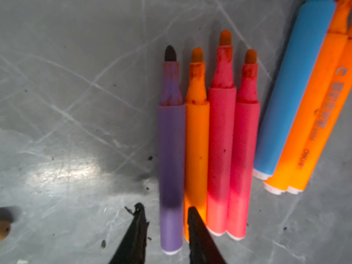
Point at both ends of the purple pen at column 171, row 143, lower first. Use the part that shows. column 171, row 254 and column 171, row 45
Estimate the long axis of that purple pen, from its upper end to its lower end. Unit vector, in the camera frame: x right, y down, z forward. [-0.01, 0.95, 0.30]
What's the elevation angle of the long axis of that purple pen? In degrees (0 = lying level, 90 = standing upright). 4°.
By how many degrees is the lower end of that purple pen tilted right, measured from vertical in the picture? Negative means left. 0
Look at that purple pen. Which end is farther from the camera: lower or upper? The lower end.
